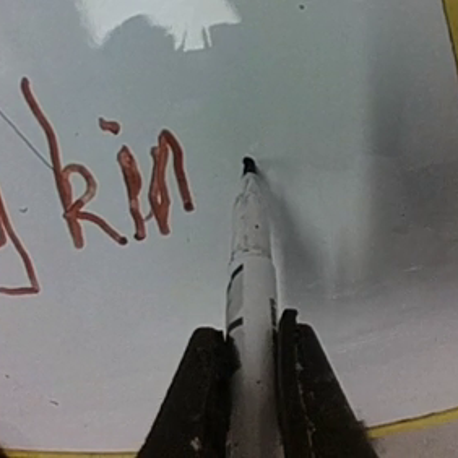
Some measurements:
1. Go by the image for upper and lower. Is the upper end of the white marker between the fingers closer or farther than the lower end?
Farther
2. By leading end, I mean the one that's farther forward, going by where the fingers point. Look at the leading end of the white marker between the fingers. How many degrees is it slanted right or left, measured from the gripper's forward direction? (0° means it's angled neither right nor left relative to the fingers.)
0 degrees
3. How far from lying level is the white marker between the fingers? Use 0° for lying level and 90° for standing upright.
33 degrees
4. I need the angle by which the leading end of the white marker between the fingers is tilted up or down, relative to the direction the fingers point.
Down by 11 degrees
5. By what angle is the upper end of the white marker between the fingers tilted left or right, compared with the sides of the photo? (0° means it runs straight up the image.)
Left by 1 degree
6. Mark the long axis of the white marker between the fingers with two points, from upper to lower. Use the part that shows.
(249, 158) and (253, 457)
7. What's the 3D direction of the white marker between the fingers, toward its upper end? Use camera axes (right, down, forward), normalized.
[0.03, -0.52, 0.85]
